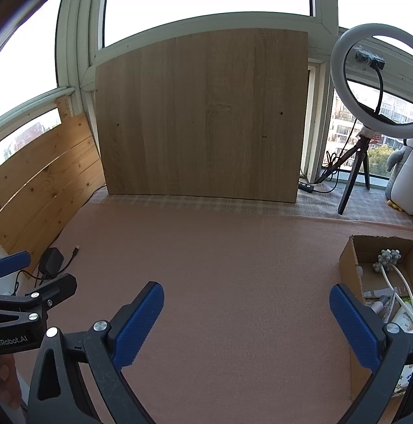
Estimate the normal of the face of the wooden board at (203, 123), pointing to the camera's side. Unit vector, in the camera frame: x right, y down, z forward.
x=-0.30, y=0.50, z=-0.81
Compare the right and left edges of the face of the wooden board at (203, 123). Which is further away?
Left
